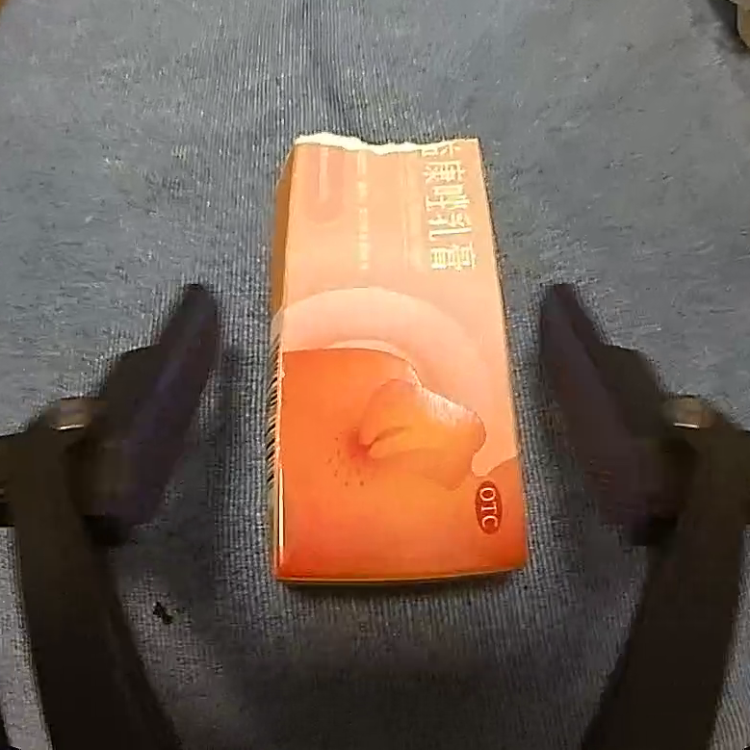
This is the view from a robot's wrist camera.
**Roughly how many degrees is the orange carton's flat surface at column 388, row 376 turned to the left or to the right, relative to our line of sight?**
right by 1 deg

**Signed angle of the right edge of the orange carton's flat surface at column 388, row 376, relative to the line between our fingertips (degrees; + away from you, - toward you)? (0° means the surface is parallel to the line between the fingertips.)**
0

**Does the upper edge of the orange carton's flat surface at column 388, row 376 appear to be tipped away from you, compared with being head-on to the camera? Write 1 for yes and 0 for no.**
1

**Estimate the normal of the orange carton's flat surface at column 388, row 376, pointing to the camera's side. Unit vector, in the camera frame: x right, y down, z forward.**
x=0.00, y=-0.25, z=-0.97

